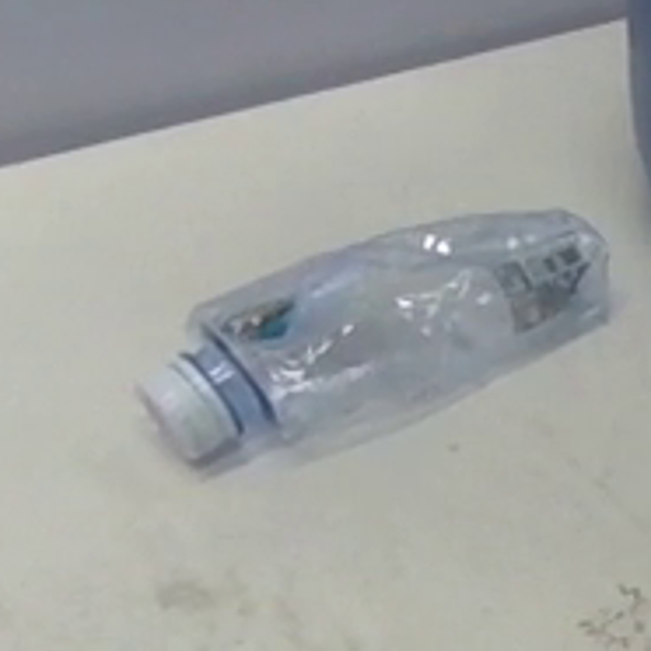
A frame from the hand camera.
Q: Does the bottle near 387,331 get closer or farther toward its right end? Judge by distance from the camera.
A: farther
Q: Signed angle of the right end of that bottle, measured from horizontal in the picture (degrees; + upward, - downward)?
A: 20
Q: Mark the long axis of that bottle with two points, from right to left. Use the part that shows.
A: 606,251 and 150,419
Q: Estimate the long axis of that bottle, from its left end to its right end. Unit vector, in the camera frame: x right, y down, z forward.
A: [0.88, -0.36, 0.30]
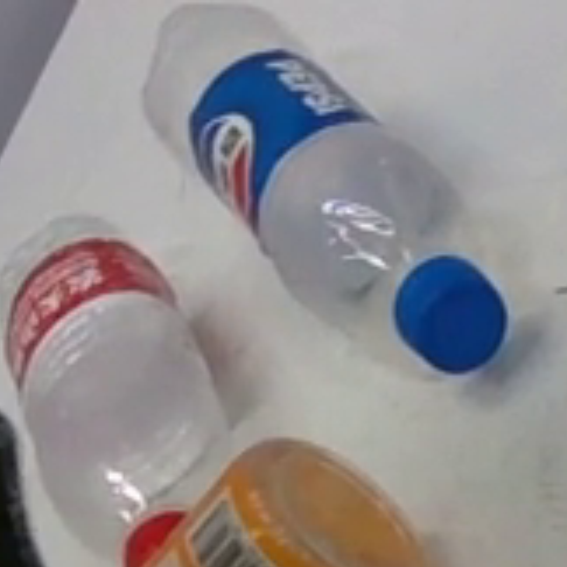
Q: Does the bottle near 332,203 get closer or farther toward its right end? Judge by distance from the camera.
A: closer
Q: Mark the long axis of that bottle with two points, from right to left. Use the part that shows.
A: 495,354 and 153,37
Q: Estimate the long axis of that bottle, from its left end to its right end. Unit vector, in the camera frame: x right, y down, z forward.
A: [0.43, 0.42, -0.80]
